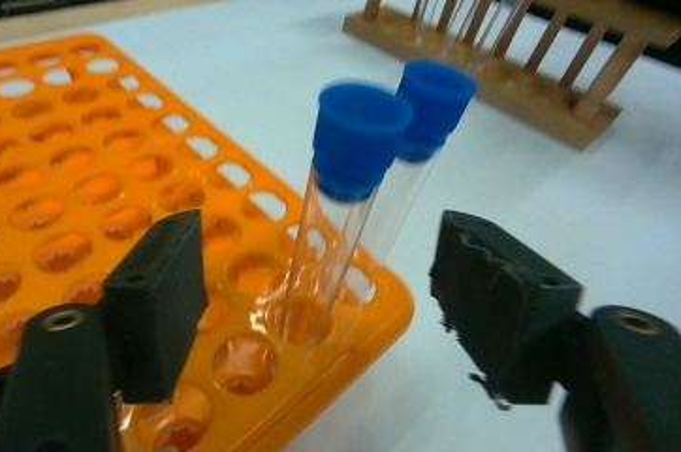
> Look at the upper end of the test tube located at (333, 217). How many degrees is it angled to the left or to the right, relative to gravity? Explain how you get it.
Ends: upper (371, 86); lower (296, 343)
Axis, lower to upper (right, down, forward): (0.20, -0.65, -0.73)
Up: (0.21, -0.68, -0.70)
Result: 0 deg
